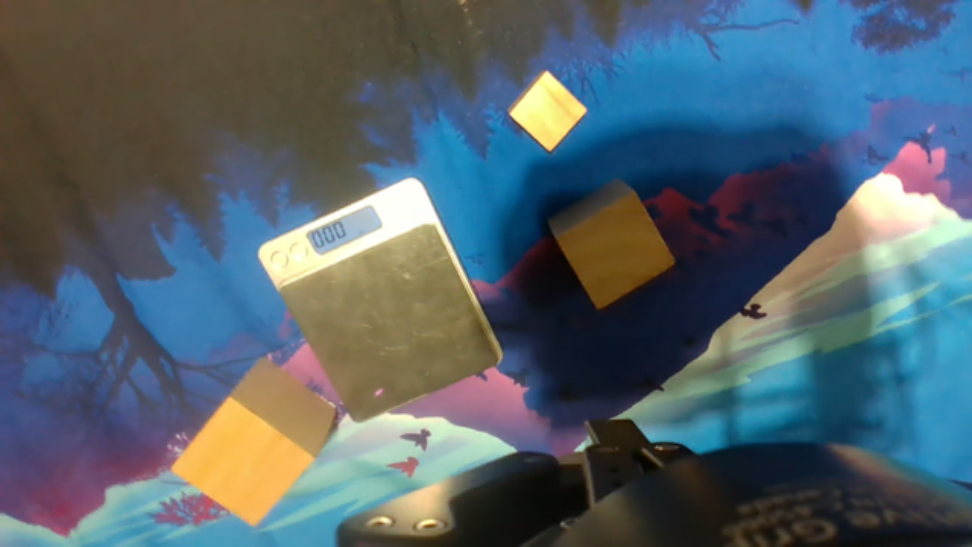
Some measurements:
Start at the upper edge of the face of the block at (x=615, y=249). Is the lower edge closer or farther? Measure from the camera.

farther

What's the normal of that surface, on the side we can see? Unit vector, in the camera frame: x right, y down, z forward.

x=-0.08, y=0.31, z=-0.95

